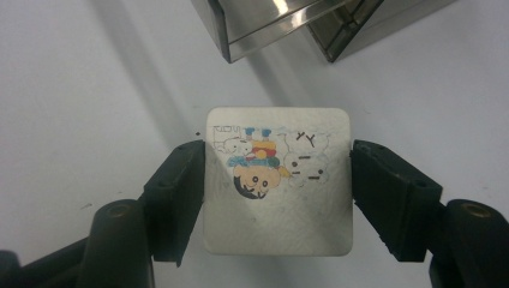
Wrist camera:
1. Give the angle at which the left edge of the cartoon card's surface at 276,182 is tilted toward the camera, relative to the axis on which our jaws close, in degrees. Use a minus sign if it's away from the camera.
-1
